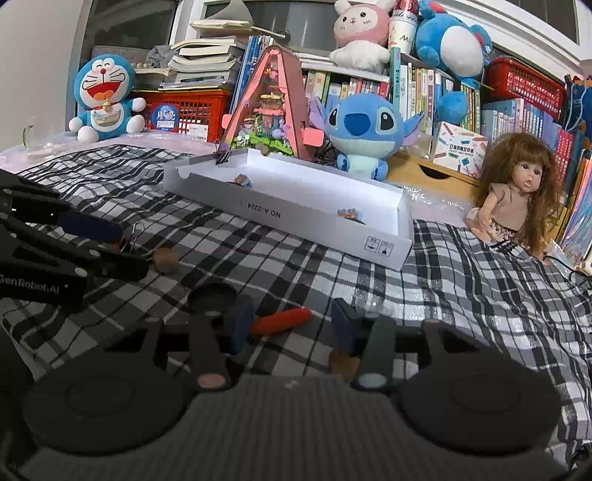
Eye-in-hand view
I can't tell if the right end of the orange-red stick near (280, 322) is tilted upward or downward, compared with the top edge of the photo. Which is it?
Up.
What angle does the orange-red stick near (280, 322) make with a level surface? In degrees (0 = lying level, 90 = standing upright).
1 degree.
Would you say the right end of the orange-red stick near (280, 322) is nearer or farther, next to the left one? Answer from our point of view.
Farther.
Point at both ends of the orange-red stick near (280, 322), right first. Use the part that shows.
(311, 312) and (249, 330)
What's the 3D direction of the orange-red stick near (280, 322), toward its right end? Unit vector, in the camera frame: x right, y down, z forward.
x=0.85, y=-0.14, z=0.51
